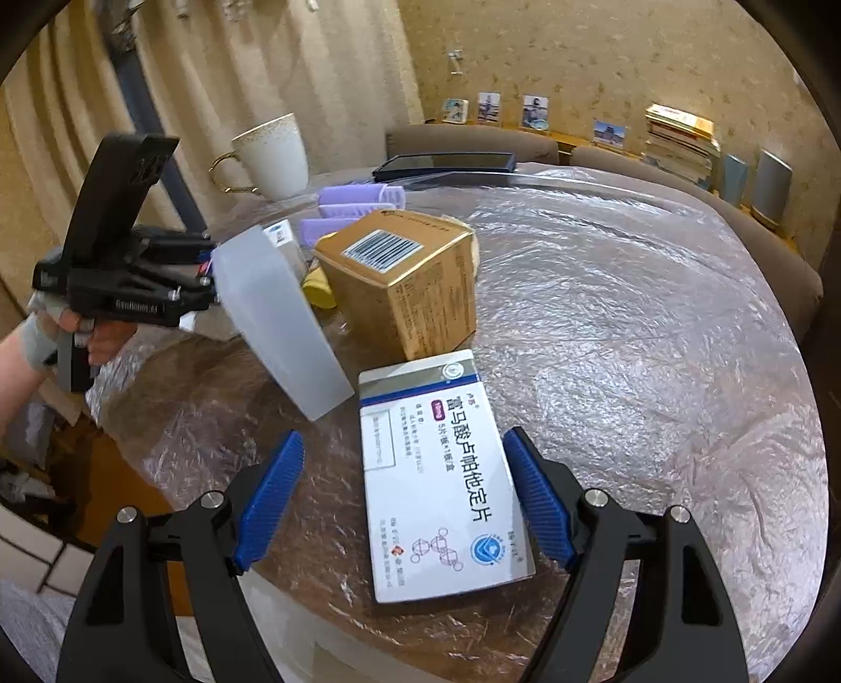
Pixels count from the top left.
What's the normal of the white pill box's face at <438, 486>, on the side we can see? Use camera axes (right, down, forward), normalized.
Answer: (-0.15, -0.66, -0.74)
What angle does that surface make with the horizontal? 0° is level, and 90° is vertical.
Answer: 1 deg.
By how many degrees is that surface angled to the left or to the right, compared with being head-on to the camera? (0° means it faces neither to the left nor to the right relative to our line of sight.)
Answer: Left by 6 deg.
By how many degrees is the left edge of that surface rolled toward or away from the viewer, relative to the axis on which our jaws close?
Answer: Away by 10 deg.
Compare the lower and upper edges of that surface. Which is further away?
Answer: Upper.
